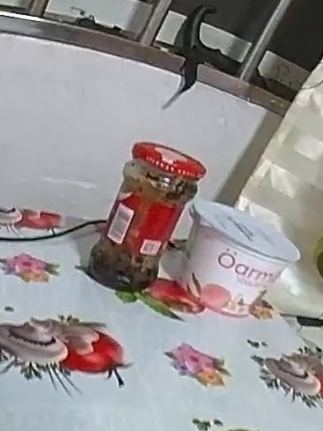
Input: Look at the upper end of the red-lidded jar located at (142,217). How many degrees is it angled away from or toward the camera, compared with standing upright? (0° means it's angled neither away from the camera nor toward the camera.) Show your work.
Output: Ends: upper (173,148); lower (114,288)
Axis, lower to upper (right, down, forward): (0.36, -0.88, -0.30)
Up: (0.36, -0.89, -0.28)
Result: 1 deg toward the camera
